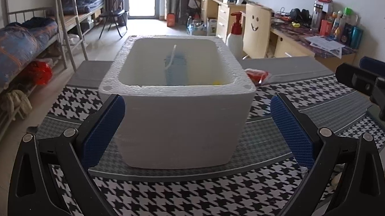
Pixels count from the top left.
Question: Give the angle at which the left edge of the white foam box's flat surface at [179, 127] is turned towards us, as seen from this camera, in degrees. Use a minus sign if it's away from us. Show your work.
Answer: Normal (right, down, forward): (0.12, 0.68, -0.72)
Result: 6

